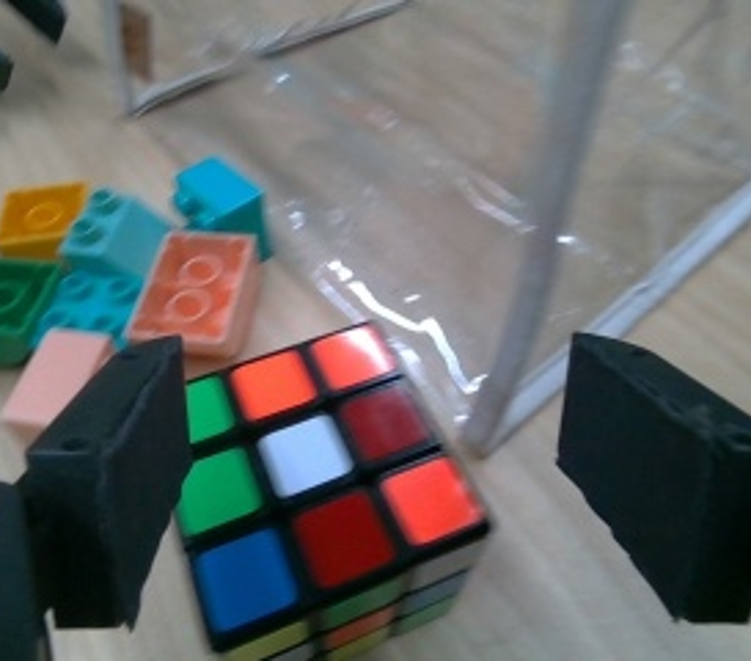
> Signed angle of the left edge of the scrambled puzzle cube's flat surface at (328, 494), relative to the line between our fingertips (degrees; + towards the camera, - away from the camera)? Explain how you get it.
Normal (right, down, forward): (0.04, -0.62, -0.78)
Line between the fingertips: (1.00, 0.01, 0.09)
Result: -2
